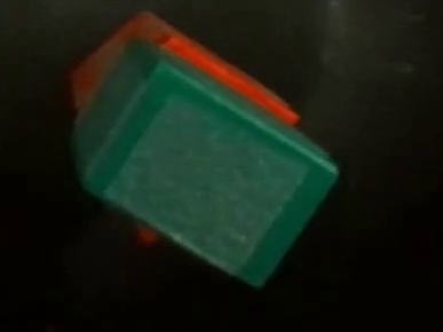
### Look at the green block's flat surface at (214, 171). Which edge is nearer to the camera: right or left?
left

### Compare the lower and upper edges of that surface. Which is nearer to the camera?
upper

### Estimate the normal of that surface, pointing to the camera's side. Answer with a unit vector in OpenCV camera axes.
[0.15, 0.27, -0.95]

